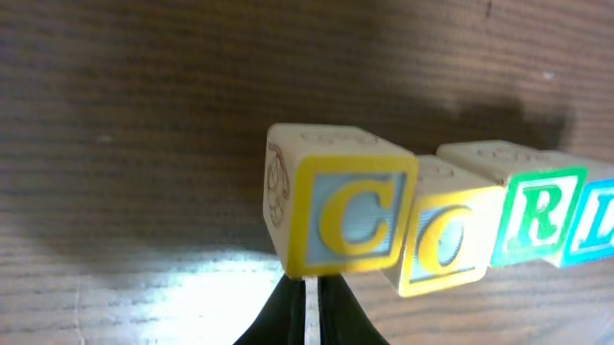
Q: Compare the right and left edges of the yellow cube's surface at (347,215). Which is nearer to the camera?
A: Left.
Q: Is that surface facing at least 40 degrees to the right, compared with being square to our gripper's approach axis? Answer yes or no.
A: No.
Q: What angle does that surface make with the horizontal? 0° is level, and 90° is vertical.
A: 4 degrees.
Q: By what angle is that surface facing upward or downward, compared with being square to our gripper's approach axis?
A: Up by 10 degrees.
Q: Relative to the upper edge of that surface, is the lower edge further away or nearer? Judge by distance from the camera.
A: Further away.
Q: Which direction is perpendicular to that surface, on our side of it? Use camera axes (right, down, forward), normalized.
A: [0.25, 0.27, -0.93]
